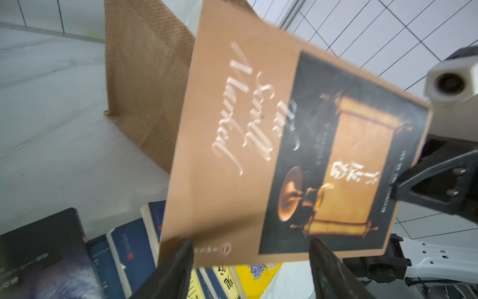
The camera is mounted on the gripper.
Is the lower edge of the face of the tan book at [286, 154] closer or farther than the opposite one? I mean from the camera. Farther
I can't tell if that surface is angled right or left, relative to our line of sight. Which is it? Right
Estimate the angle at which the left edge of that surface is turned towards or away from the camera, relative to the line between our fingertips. 18 degrees towards the camera
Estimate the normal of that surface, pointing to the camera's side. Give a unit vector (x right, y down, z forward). [0.27, 0.19, -0.94]
